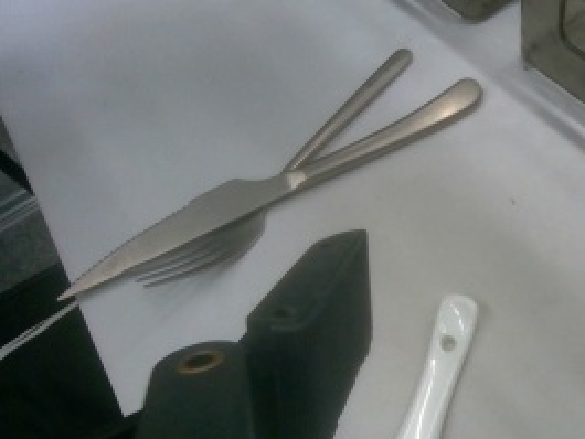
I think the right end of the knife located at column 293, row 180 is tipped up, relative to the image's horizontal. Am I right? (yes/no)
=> Yes.
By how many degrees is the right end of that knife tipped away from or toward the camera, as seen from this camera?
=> Toward by 7°.
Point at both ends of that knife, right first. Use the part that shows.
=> column 484, row 97 and column 51, row 285
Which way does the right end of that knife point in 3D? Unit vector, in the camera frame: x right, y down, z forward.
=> [0.89, -0.43, -0.14]
